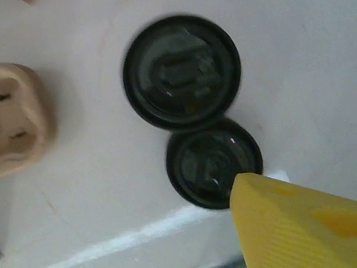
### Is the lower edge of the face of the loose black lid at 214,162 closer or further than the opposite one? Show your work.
Normal (right, down, forward): (0.12, 0.29, -0.95)
Result: Further

